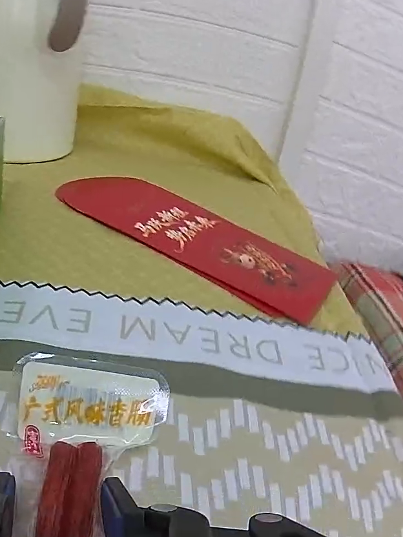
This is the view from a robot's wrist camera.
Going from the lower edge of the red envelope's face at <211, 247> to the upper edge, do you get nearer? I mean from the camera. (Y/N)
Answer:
N
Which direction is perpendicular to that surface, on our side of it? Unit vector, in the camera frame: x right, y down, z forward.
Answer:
(0.24, -0.84, -0.48)
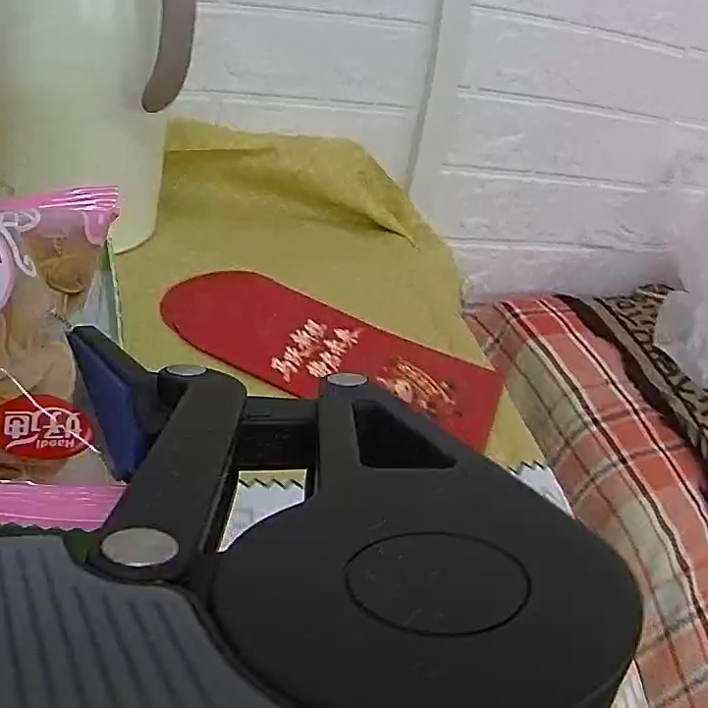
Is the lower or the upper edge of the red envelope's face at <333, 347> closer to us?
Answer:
Lower.
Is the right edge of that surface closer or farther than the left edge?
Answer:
Farther.
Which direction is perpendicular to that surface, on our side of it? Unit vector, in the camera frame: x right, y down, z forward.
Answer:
(0.25, -0.79, -0.56)
